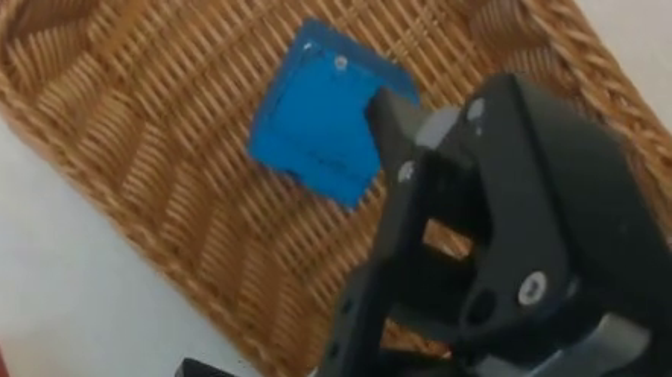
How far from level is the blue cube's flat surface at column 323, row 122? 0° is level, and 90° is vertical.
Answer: 1°
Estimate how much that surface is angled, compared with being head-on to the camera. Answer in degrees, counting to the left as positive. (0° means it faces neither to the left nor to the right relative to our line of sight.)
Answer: 0
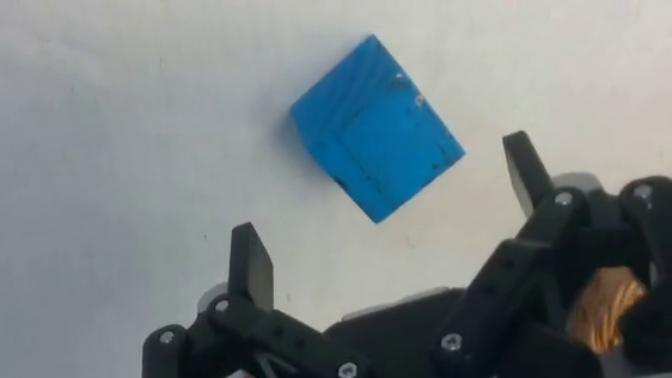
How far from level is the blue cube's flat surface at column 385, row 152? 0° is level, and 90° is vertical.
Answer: 3°
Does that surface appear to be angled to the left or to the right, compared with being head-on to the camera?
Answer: right
